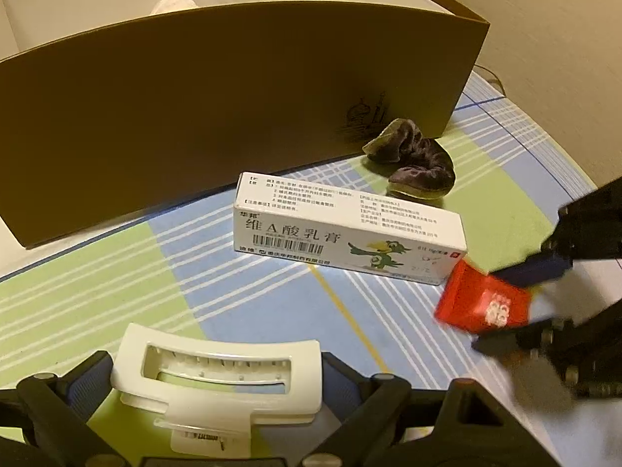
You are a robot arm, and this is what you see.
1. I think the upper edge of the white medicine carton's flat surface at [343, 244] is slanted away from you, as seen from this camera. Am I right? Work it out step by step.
Normal (right, down, forward): (-0.06, 0.79, -0.61)
Result: nope
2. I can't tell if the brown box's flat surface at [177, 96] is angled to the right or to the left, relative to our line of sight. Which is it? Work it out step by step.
Normal (right, down, forward): (0.47, 0.76, -0.44)
Result: to the right
